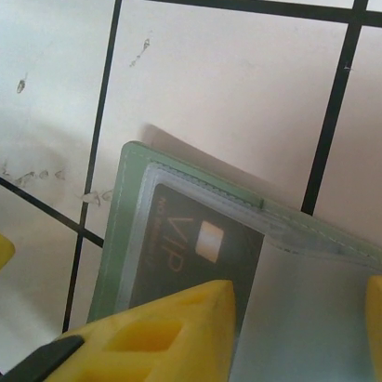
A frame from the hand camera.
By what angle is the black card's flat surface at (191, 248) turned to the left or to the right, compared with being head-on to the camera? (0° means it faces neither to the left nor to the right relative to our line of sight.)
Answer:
to the left by 43°
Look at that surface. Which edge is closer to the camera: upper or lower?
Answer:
the upper edge
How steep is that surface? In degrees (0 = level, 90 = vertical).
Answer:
1°
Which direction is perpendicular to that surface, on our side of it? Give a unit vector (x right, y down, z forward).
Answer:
[-0.68, 0.09, -0.73]
